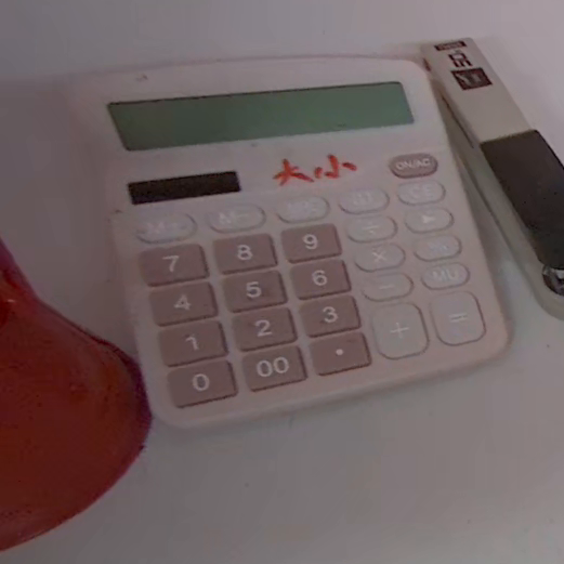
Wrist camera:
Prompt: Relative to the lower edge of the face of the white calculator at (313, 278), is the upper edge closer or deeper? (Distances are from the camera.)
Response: deeper

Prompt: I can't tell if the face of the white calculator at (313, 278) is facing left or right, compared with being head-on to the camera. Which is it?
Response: left

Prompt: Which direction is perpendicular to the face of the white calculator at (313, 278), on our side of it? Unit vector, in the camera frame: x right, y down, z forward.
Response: [-0.31, -0.38, -0.87]

